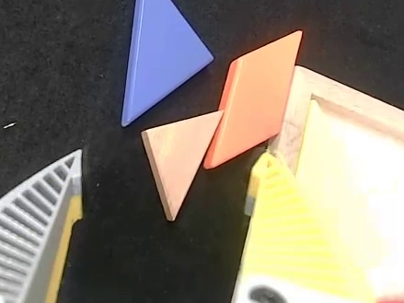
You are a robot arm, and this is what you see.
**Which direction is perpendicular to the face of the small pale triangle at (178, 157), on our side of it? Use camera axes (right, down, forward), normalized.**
x=0.44, y=-0.02, z=-0.90

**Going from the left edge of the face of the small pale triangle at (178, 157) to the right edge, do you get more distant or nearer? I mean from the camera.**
More distant

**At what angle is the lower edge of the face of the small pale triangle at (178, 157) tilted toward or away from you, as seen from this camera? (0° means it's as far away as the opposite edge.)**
Toward me by 1°

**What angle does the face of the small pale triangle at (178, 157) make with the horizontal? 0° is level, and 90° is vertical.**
5°

